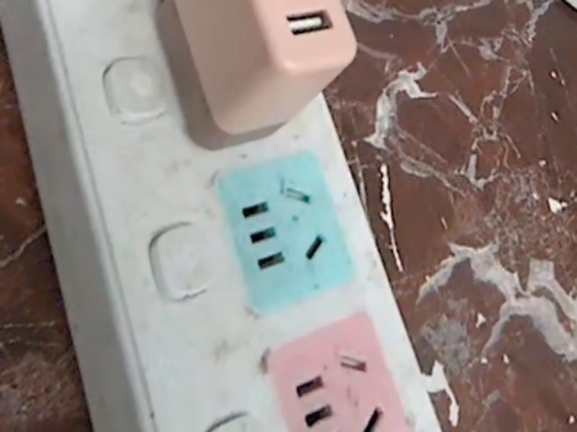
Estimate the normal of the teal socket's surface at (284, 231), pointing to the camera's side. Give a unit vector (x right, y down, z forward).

[0.51, -0.31, -0.80]

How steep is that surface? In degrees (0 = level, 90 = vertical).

1°

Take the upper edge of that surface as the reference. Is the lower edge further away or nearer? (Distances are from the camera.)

Nearer

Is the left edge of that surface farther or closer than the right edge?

Closer

